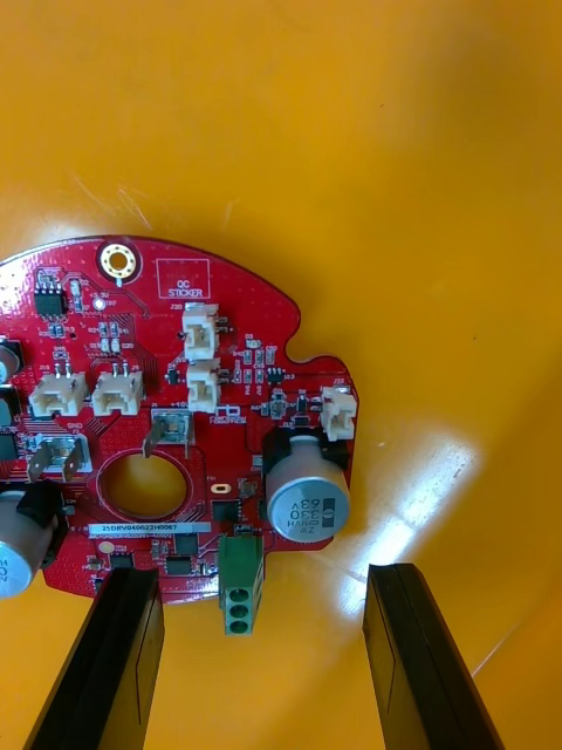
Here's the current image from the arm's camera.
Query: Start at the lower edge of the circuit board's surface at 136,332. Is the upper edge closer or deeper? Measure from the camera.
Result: closer
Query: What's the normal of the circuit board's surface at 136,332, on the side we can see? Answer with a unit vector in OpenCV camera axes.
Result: (0.07, 0.43, -0.90)
